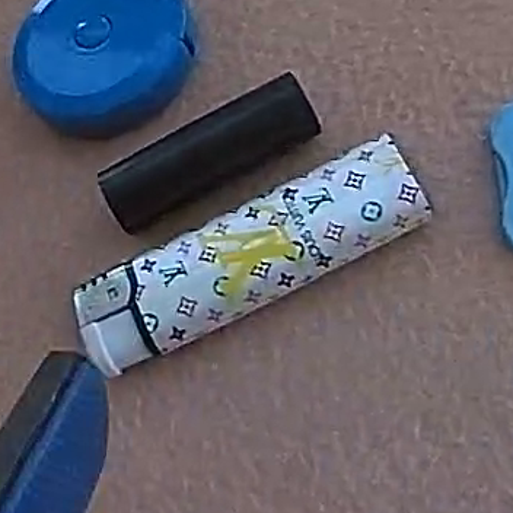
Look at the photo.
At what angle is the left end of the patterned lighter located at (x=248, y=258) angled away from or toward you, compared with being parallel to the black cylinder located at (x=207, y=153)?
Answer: 1 deg away from me
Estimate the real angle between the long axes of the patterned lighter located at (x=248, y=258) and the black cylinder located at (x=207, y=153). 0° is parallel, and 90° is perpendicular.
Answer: 2 deg
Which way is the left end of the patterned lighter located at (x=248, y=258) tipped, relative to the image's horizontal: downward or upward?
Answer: downward
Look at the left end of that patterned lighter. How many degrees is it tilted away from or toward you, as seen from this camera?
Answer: 5 deg away from me
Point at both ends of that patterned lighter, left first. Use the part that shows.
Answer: (x=81, y=342) and (x=414, y=172)
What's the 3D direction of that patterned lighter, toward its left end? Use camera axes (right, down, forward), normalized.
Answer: x=-0.89, y=0.46, z=0.08
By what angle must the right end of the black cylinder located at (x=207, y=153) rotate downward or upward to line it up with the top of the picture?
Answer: turn it 29 deg downward
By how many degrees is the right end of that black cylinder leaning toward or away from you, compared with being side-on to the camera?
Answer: 3 deg toward me
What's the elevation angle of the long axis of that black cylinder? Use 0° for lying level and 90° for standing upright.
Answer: 0 deg
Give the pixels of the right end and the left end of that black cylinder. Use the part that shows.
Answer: (x=306, y=98) and (x=108, y=207)
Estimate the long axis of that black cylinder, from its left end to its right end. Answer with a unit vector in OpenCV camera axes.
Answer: x=0.87, y=-0.48, z=-0.05
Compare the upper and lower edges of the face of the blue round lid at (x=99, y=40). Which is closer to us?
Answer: the lower edge
